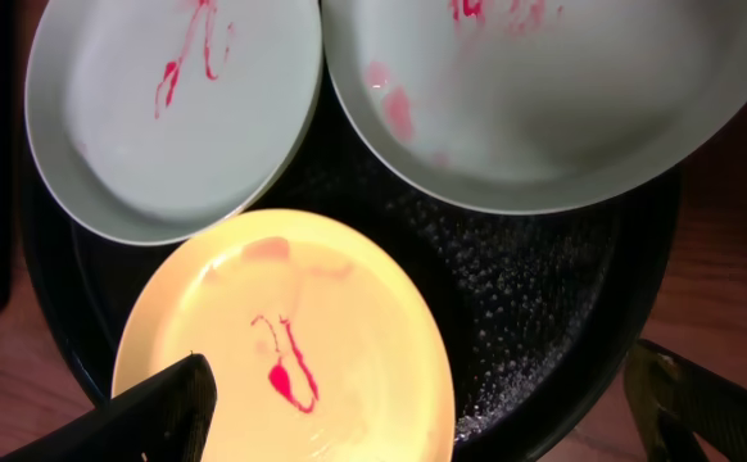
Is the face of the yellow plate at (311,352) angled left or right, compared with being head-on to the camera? Left.
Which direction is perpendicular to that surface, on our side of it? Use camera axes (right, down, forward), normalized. x=-0.33, y=-0.07, z=-0.94
